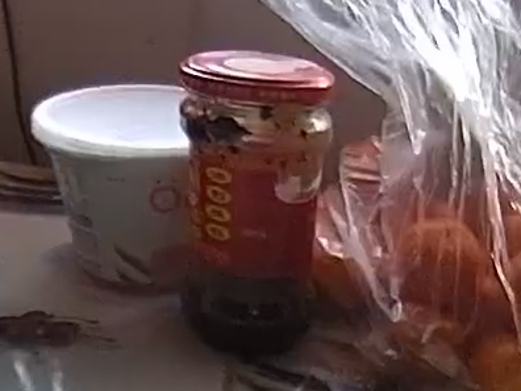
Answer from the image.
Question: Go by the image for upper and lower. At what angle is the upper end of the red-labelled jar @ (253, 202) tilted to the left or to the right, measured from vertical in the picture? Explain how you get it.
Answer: Ends: upper (256, 52); lower (243, 354)
Result: Right by 3°.

